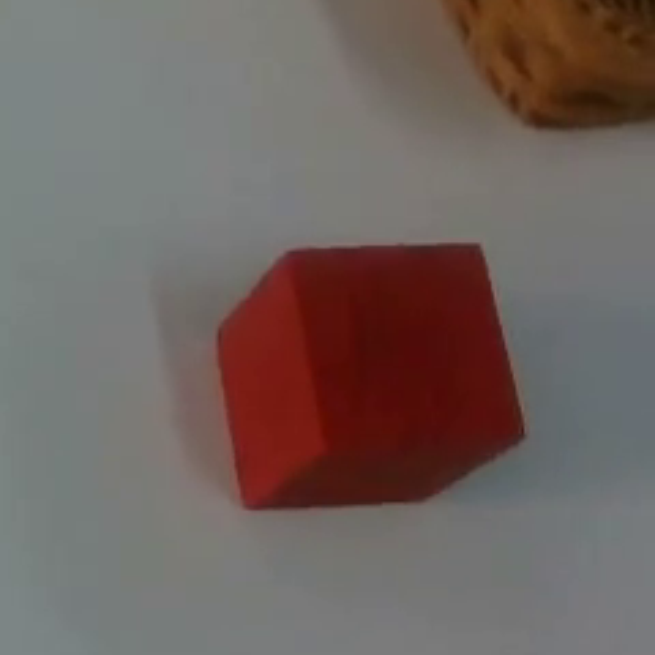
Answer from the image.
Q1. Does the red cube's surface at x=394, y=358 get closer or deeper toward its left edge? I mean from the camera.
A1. Closer

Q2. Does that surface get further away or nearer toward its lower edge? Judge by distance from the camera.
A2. Nearer

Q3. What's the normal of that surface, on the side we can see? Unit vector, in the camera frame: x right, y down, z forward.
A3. x=0.38, y=-0.41, z=-0.83

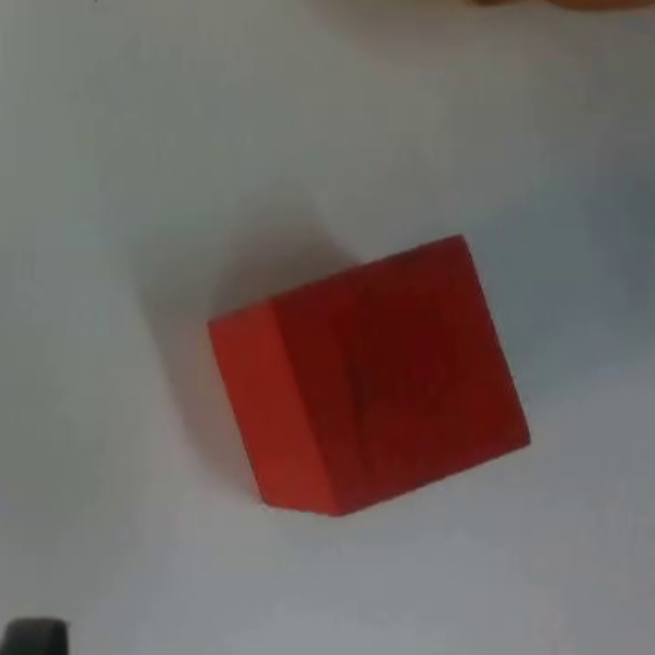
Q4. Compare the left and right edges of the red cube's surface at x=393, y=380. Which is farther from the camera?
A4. Right

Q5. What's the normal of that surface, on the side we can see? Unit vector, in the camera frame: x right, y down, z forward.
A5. x=0.37, y=-0.13, z=-0.92

